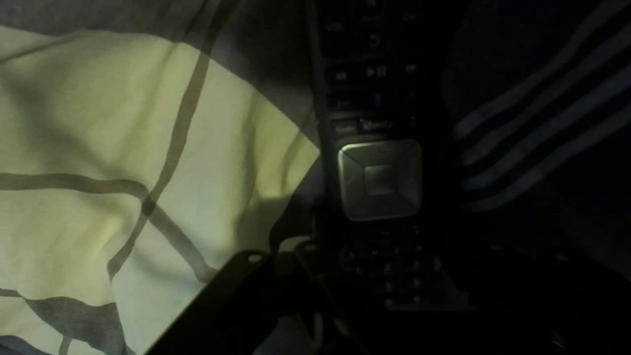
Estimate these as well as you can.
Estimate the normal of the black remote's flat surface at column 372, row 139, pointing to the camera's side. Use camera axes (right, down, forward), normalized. [-0.01, 0.33, -0.94]
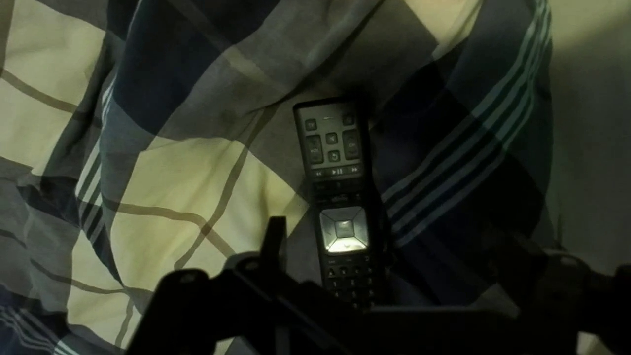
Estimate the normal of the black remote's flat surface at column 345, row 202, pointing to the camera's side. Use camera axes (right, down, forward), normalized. [-0.15, 0.16, -0.98]
